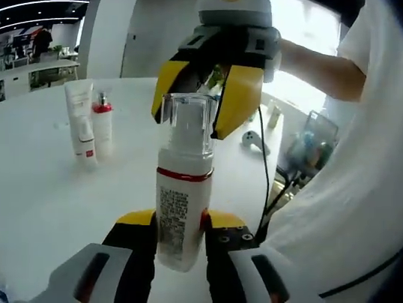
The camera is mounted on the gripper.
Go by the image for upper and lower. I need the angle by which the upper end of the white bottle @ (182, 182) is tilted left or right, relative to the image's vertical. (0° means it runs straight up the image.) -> Right by 3 degrees.
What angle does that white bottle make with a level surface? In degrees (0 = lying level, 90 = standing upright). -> 61 degrees.
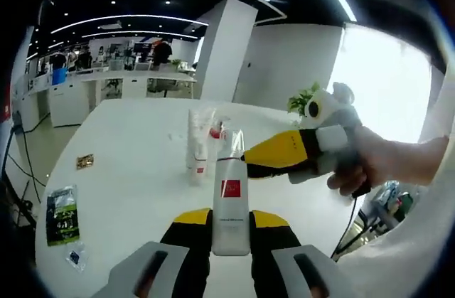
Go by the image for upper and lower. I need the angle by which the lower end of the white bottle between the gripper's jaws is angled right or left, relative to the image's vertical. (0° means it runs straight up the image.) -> 0 degrees.
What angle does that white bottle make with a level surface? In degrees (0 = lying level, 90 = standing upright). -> 19 degrees.
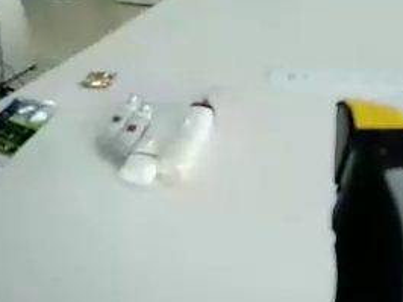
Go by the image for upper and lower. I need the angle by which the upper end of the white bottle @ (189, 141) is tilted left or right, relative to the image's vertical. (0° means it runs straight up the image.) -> Right by 28 degrees.
